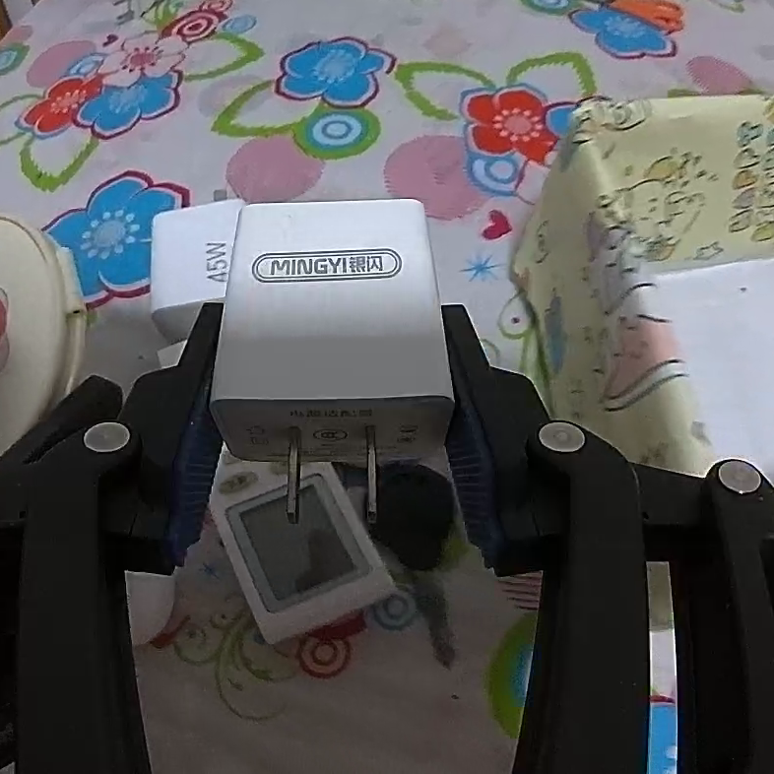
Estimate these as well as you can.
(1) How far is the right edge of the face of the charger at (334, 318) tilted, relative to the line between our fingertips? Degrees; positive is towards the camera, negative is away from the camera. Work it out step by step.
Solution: Normal (right, down, forward): x=0.02, y=-0.42, z=-0.91
Line between the fingertips: x=1.00, y=-0.01, z=0.09
Result: 3
